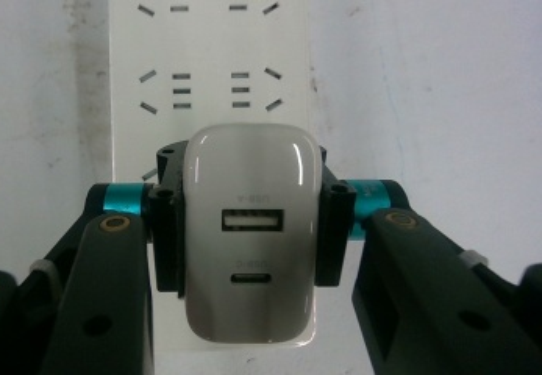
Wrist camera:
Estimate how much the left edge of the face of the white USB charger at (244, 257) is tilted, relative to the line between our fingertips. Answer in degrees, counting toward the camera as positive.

-2

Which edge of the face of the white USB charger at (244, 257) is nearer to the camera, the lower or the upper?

upper

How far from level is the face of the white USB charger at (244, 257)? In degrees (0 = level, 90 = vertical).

10 degrees

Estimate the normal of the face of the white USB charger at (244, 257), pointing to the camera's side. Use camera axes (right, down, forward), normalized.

[0.14, 0.16, -0.98]

